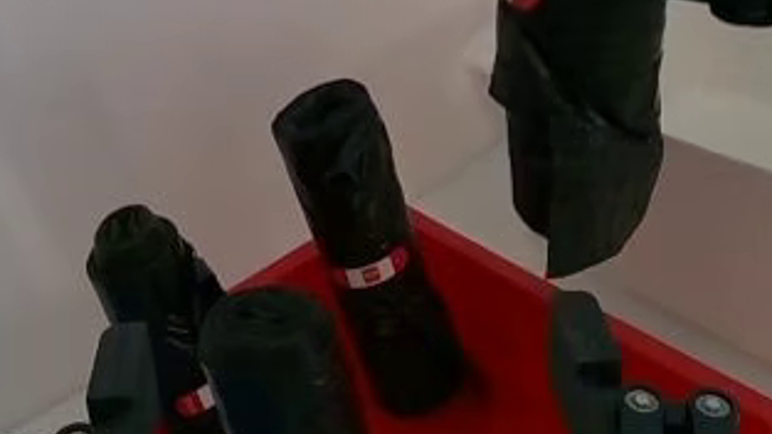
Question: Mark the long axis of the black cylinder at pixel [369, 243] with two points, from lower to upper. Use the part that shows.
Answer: [427, 410] and [316, 87]

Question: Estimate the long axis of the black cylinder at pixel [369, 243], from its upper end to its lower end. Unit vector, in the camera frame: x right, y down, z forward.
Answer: (0.26, 0.79, 0.55)

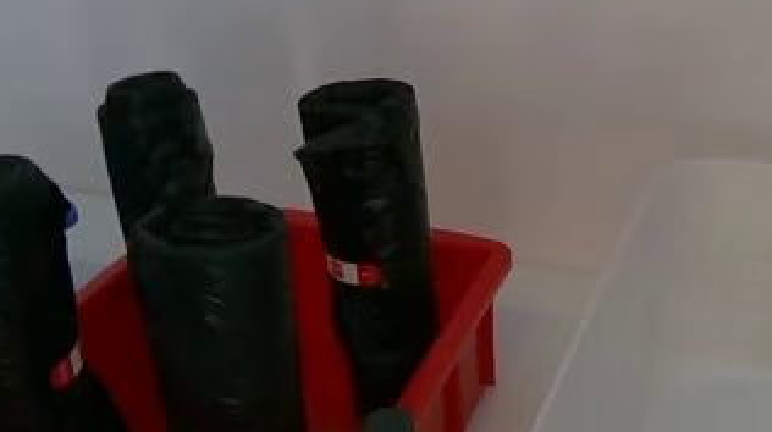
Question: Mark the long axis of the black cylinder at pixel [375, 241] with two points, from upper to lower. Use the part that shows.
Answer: [354, 81] and [398, 404]

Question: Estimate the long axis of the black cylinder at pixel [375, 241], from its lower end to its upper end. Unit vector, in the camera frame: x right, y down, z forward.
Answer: (-0.12, -0.87, -0.47)

